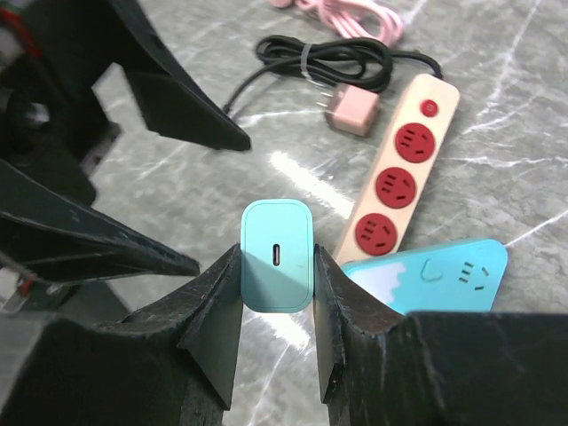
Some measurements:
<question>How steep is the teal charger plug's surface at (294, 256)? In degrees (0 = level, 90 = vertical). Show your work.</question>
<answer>Normal (right, down, forward): [-0.10, -0.15, -0.98]
Up: [-0.32, -0.25, -0.91]
Result: 14 degrees.</answer>
